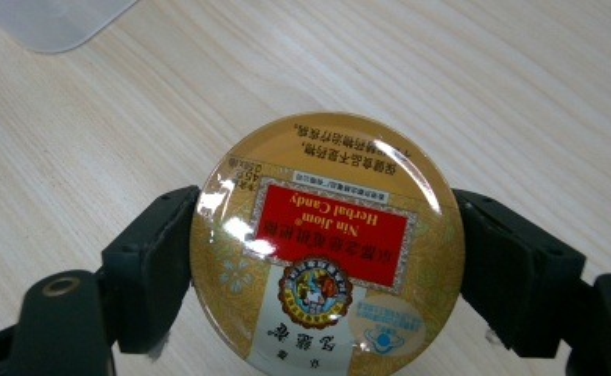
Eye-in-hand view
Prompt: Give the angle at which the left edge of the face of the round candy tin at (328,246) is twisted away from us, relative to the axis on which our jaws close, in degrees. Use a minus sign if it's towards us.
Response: 3

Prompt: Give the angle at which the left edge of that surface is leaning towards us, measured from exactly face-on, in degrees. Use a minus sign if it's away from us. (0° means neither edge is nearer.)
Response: 4

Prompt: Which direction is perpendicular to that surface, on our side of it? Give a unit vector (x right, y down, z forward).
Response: (0.00, -0.05, -1.00)

